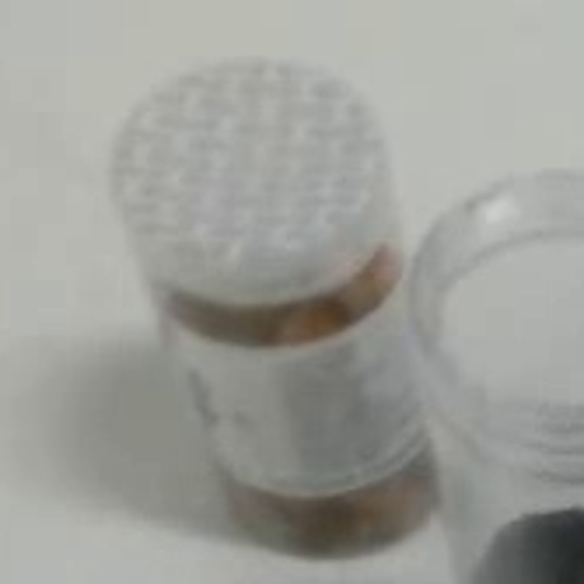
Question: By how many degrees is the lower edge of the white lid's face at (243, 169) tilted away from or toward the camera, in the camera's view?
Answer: Toward by 43 degrees

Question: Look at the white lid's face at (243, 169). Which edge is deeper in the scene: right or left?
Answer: Left

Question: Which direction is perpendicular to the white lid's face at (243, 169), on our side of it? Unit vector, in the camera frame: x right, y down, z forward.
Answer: [-0.14, -0.63, -0.76]

